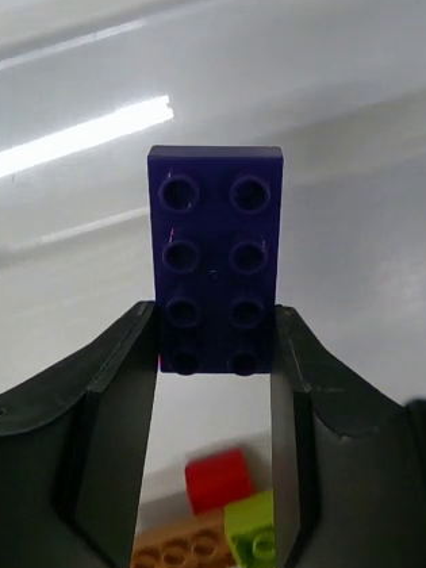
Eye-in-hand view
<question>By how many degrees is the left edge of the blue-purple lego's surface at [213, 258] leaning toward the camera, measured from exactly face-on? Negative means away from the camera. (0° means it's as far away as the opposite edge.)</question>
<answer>-2</answer>
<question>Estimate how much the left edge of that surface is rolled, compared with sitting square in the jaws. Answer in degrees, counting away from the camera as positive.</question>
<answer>0</answer>
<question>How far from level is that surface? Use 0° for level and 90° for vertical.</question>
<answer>5 deg</answer>
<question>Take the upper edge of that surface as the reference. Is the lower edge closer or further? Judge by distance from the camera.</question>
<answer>Further</answer>
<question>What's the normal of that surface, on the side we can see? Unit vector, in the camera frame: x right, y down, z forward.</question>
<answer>(-0.03, 0.41, -0.91)</answer>
